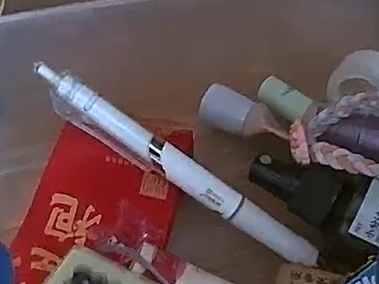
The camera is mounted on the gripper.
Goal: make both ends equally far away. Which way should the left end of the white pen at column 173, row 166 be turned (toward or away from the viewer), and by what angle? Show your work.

Ends: left column 34, row 65; right column 315, row 263
Axis, right to left (right, down, forward): x=-0.81, y=-0.58, z=-0.07
Result: turn it away from the viewer by 5 degrees

